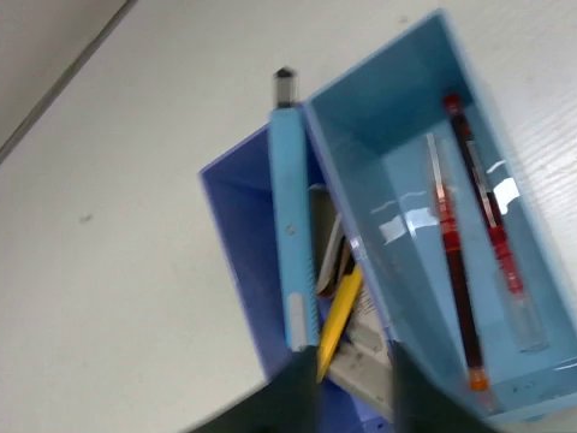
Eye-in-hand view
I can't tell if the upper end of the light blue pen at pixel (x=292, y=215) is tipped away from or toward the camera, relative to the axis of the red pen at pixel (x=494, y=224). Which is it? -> toward
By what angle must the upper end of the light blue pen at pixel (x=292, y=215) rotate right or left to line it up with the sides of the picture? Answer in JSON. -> {"turn": "right", "degrees": 4}
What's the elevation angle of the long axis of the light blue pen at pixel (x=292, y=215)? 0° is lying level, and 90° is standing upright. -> 14 deg
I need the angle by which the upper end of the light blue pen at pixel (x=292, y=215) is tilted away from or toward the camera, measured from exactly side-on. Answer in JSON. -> {"direction": "toward", "degrees": 8}
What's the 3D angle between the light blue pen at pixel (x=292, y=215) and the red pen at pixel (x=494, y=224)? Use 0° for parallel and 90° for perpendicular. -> 27 deg
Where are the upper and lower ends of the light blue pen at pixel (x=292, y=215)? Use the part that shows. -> (x=282, y=67) and (x=302, y=349)
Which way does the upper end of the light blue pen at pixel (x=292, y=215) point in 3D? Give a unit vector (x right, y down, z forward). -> (-0.06, -0.99, -0.13)
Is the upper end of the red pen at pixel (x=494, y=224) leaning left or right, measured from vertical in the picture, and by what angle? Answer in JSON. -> {"direction": "left", "degrees": 19}
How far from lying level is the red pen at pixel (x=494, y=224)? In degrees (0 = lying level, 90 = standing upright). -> 2 deg
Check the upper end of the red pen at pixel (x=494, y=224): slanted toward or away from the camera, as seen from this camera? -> away
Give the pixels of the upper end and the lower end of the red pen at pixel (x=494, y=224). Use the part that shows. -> (x=449, y=95) and (x=536, y=350)
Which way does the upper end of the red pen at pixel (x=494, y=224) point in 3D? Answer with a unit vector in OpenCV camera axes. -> (-0.27, -0.92, 0.28)
